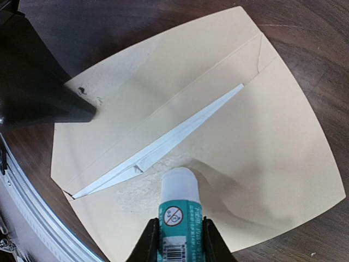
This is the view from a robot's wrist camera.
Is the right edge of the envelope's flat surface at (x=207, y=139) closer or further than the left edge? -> Closer.
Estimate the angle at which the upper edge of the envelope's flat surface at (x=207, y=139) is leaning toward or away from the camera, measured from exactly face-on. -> 12° toward the camera.
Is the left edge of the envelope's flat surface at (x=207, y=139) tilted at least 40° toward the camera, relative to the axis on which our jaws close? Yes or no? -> No.
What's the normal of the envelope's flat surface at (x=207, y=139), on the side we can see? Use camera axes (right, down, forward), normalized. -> x=-0.36, y=0.16, z=-0.92
